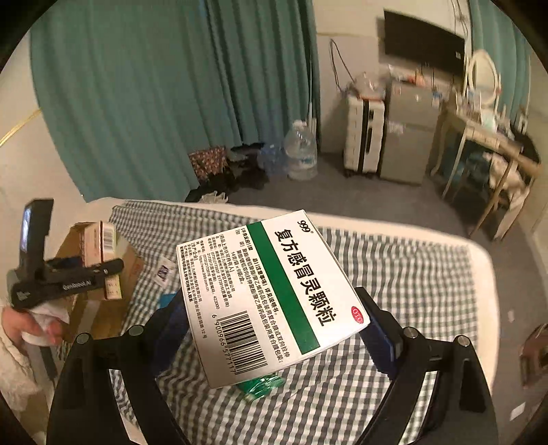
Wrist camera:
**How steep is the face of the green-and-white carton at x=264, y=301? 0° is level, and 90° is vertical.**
7°

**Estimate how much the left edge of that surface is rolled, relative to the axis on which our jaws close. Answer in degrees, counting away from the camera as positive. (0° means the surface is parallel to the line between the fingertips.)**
2

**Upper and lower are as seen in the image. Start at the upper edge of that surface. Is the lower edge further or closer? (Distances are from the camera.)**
closer

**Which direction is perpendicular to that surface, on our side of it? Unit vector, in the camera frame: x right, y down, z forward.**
x=-0.03, y=-0.62, z=-0.78

